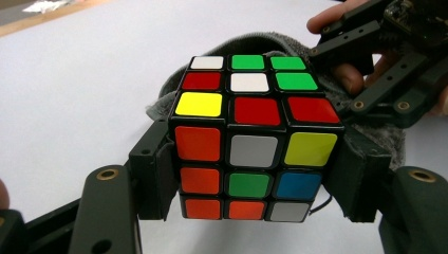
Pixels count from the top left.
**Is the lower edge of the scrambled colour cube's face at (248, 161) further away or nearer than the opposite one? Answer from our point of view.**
Further away.

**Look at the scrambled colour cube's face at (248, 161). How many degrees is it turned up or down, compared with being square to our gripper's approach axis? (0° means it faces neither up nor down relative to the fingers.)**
Down by 15 degrees.

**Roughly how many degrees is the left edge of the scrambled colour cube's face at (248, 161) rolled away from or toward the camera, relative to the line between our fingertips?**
Away from the camera by 3 degrees.

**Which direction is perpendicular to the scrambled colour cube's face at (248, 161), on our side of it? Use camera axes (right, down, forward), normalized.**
(-0.05, 0.54, -0.84)

